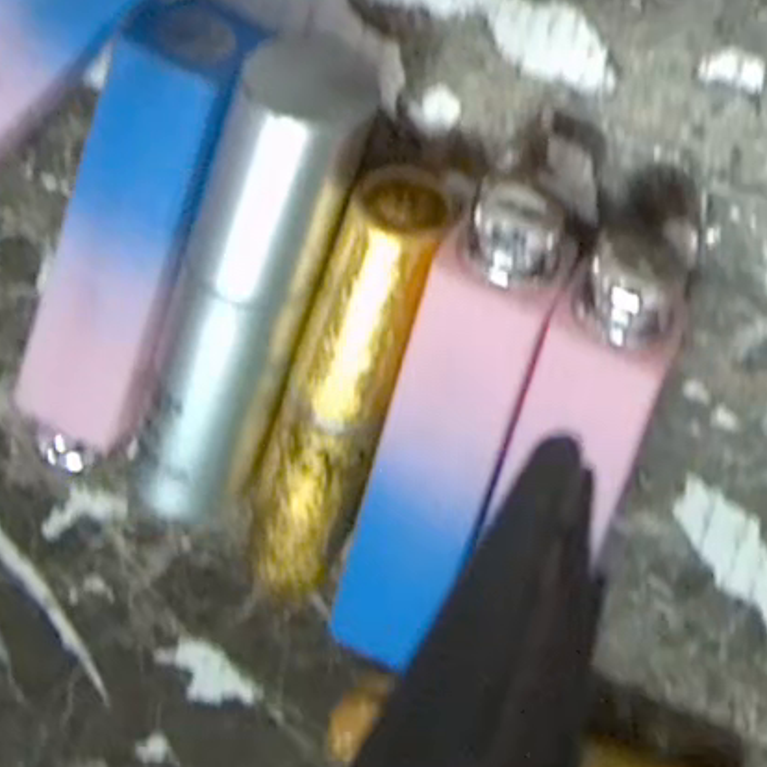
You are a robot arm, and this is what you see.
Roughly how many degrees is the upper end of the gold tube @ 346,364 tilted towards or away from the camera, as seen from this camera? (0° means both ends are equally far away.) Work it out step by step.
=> Ends: upper 407,164; lower 275,595
Axis, lower to upper (right, down, forward): (0.22, -0.74, -0.64)
Result: towards the camera by 40°
